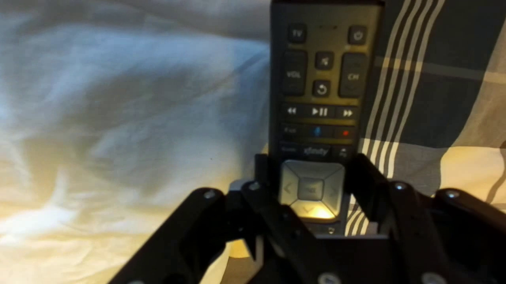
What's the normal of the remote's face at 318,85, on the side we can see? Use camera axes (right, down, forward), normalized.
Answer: x=-0.09, y=0.37, z=-0.92
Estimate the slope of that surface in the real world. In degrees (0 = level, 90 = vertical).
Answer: 15 deg
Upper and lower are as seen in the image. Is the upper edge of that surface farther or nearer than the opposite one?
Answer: nearer
